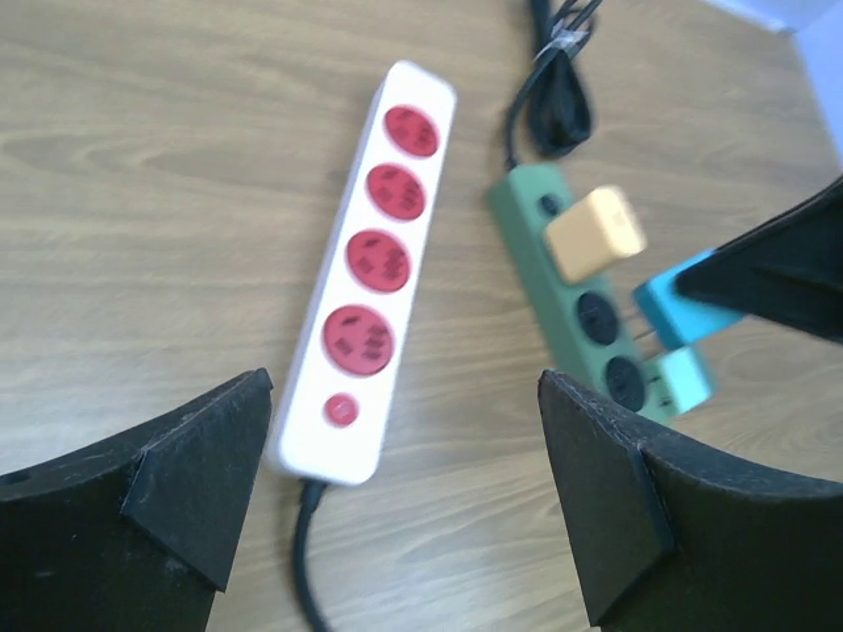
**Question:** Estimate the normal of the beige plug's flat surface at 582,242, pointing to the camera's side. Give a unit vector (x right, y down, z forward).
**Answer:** (-0.80, 0.24, -0.55)

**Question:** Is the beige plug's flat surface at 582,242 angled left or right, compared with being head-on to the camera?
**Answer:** left

